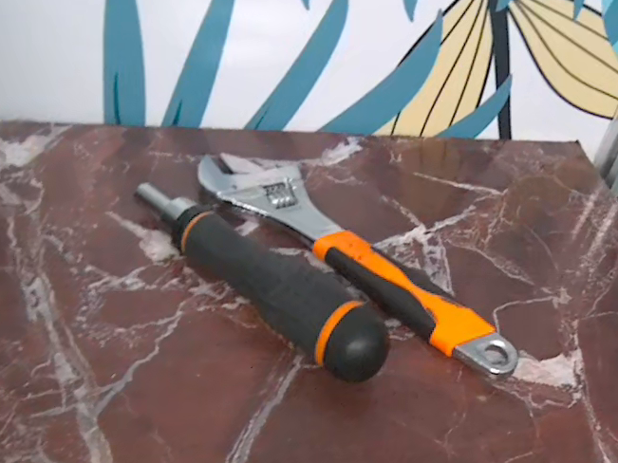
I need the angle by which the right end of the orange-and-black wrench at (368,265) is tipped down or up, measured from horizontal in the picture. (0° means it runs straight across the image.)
37 deg down.
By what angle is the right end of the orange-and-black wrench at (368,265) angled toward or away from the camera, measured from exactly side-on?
27 deg toward.
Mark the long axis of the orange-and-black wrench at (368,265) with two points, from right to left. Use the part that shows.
(511,374) and (209,146)
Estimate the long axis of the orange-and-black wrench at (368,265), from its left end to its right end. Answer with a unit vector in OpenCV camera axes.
[0.71, 0.49, -0.51]
